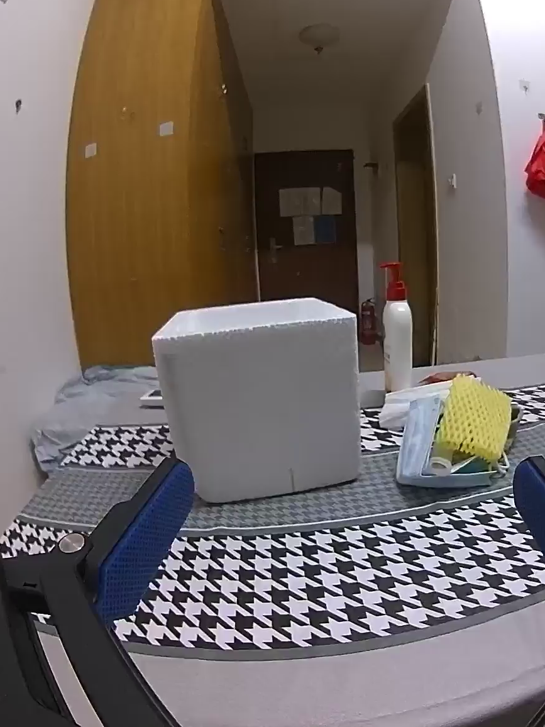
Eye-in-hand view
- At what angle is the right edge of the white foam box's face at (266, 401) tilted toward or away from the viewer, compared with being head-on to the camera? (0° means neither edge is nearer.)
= 6° away
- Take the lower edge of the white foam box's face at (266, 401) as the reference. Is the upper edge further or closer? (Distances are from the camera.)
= Closer
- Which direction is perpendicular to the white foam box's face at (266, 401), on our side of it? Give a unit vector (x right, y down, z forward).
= x=0.11, y=0.25, z=-0.96
